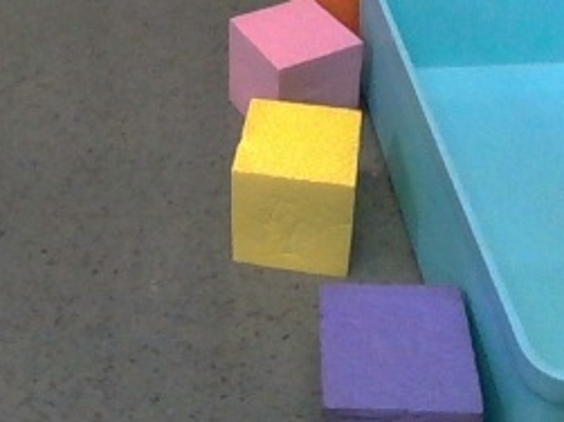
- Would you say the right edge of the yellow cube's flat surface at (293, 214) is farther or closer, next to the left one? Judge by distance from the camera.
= closer
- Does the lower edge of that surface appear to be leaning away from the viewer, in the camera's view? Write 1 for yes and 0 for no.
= 1
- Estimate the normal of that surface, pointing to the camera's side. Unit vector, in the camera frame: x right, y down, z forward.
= (-0.16, 0.68, -0.72)
